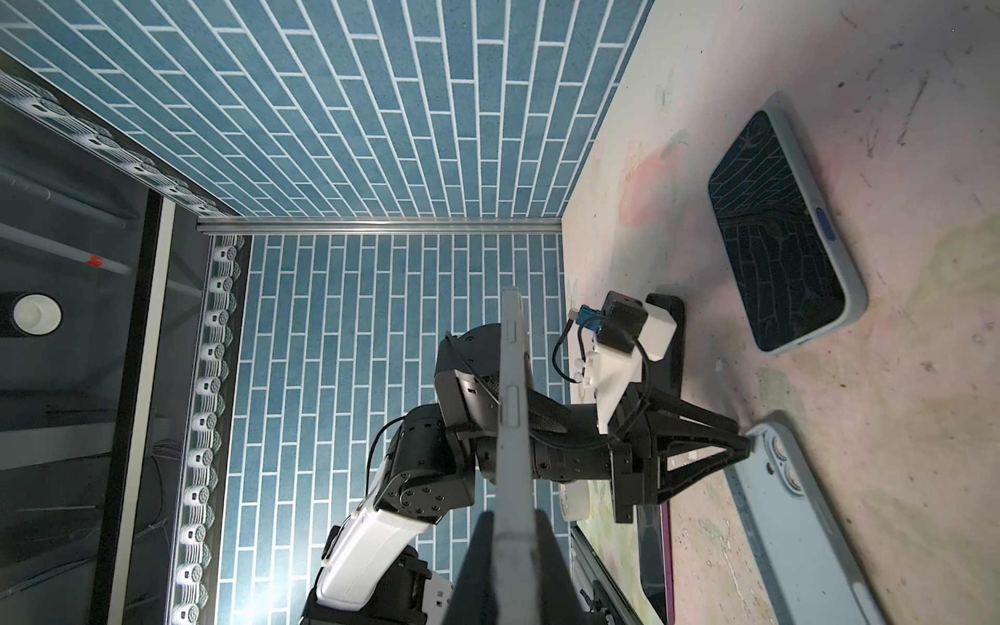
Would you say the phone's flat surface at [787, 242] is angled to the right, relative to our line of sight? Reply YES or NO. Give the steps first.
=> Normal (right, down, forward): x=-1.00, y=0.02, z=-0.03
Result: NO
